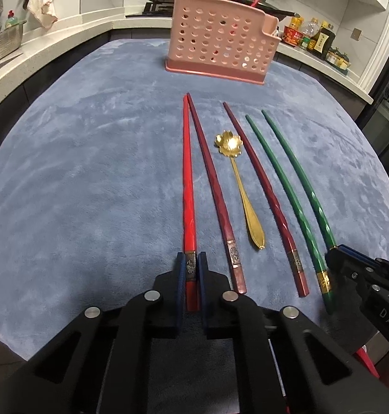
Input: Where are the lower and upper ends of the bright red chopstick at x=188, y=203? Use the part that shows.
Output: x=192, y=311 and x=185, y=95
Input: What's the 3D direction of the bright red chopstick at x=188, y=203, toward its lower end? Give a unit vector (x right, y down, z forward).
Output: x=0.04, y=0.87, z=-0.50
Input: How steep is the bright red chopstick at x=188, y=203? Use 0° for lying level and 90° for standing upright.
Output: 1 deg
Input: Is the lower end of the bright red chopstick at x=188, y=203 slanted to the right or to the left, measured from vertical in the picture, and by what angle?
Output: right by 2 deg
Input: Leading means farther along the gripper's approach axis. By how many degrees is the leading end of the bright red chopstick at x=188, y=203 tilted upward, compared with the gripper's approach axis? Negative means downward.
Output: 45
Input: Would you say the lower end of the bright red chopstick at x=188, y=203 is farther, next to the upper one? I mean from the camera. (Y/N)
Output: N
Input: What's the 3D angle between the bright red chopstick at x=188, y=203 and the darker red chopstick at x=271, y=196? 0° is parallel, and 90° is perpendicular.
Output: 9 deg
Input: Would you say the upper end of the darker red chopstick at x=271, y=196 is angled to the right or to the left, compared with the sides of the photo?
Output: left
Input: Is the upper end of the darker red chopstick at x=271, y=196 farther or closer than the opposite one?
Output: farther
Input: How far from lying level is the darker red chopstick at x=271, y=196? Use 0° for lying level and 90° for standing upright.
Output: 1 deg
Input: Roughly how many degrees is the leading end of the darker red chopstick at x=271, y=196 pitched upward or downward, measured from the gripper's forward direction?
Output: up by 46 deg
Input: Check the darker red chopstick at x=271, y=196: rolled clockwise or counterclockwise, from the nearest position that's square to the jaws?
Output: CCW
